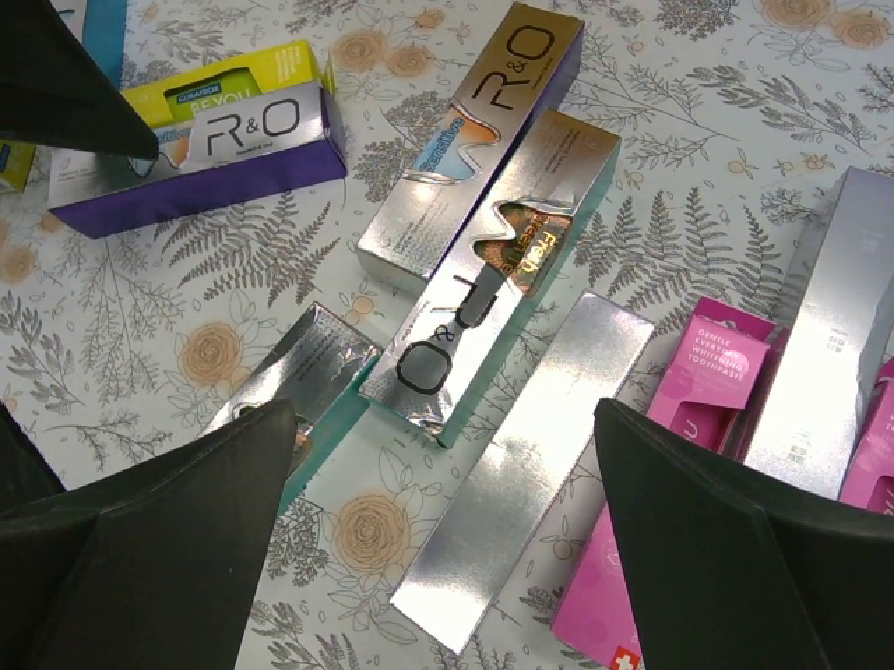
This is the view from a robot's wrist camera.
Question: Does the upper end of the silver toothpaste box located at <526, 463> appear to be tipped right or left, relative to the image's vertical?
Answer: Right.

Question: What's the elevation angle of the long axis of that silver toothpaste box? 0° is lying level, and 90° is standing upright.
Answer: 0°.

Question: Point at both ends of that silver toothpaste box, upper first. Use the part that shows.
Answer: <620, 306> and <425, 630>

